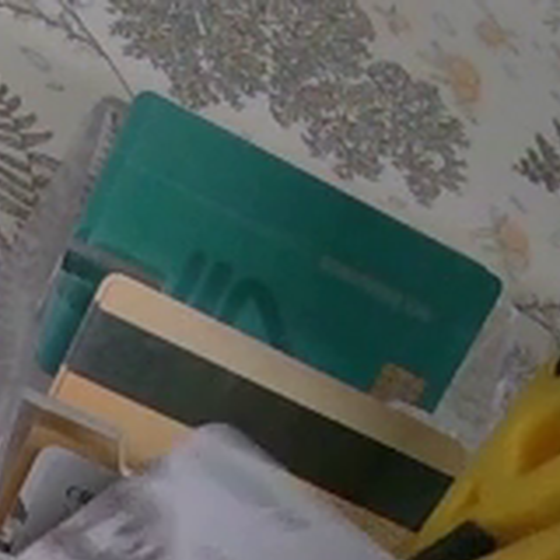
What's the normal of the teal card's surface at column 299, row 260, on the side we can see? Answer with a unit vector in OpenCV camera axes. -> [0.42, -0.01, -0.91]
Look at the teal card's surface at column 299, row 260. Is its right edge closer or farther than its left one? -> Farther.
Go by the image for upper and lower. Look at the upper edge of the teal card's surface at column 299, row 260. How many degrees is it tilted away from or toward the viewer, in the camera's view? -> 1° away from the viewer.
